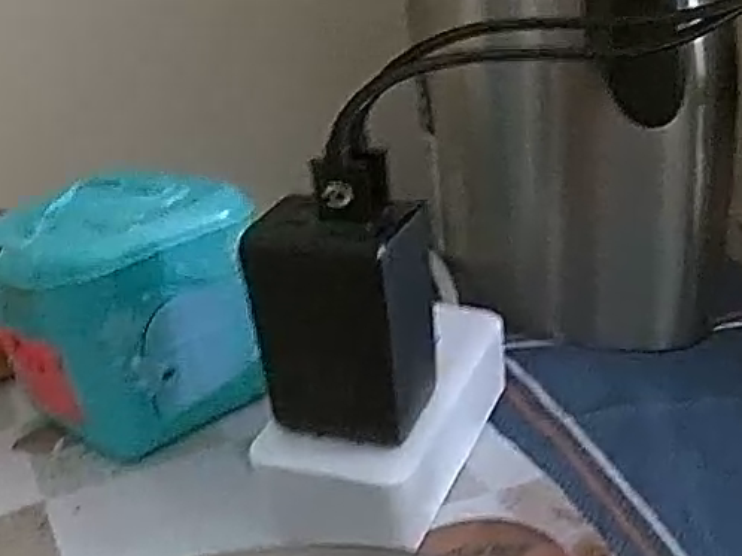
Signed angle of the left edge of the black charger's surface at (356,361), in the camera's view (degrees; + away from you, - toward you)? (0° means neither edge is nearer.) 19
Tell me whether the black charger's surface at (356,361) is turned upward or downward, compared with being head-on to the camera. down
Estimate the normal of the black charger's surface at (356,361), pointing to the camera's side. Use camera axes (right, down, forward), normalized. [-0.26, 0.44, -0.86]
